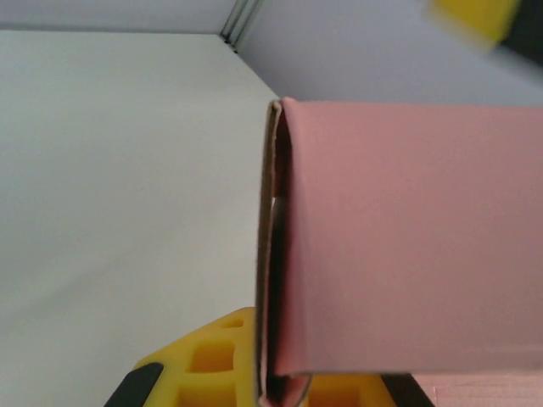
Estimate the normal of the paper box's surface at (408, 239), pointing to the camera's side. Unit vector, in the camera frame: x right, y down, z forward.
x=0.07, y=-0.36, z=-0.93

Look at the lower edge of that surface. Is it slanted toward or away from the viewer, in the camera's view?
Toward

